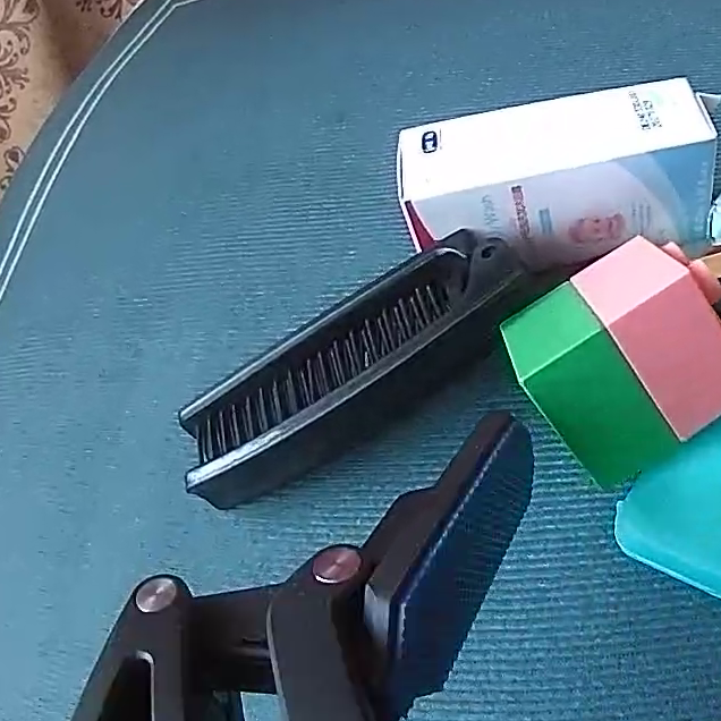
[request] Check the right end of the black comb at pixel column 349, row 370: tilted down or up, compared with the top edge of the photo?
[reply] Up.
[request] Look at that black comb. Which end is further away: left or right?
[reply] Left.
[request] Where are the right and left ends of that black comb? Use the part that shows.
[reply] column 524, row 263 and column 183, row 481
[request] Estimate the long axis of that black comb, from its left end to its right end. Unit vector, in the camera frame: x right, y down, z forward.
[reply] x=0.82, y=-0.50, z=-0.28
